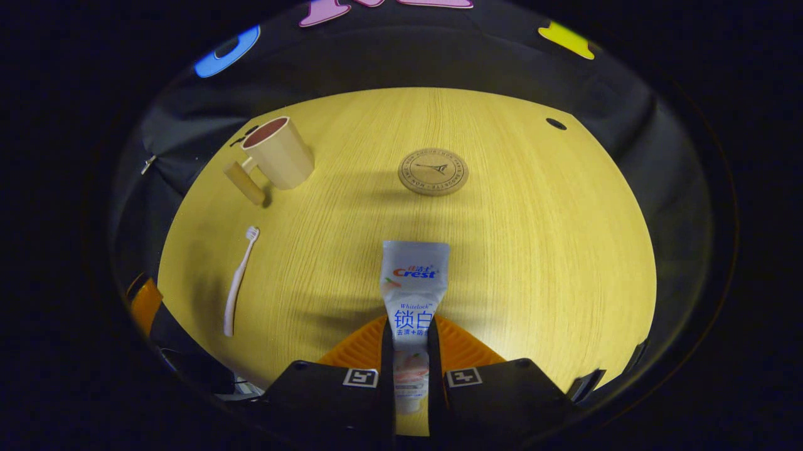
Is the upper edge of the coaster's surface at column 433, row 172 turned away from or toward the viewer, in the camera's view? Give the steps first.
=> Normal (right, down, forward): (-0.10, -0.47, -0.88)
Result: away
